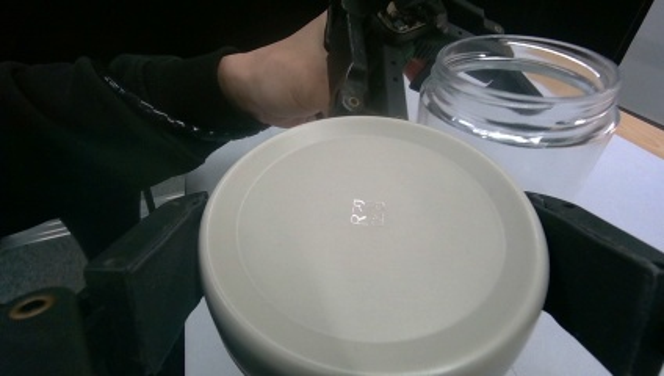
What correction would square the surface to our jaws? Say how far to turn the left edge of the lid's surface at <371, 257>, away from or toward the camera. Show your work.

Normal (right, down, forward): (0.00, -0.67, -0.74)
Line between the fingertips: (1.00, 0.01, 0.01)
Result: 0 degrees

